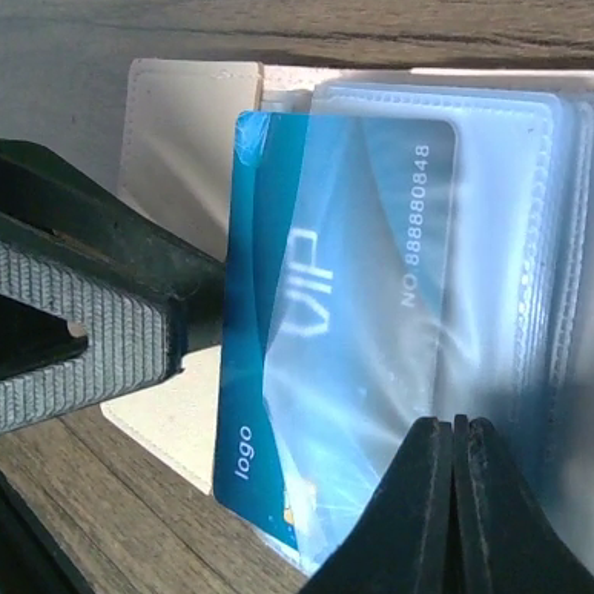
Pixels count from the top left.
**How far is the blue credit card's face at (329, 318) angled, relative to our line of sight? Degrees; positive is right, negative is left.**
-45

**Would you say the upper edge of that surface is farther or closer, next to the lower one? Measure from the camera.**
closer

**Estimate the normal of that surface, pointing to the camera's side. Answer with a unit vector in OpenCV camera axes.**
(-0.74, 0.08, -0.67)

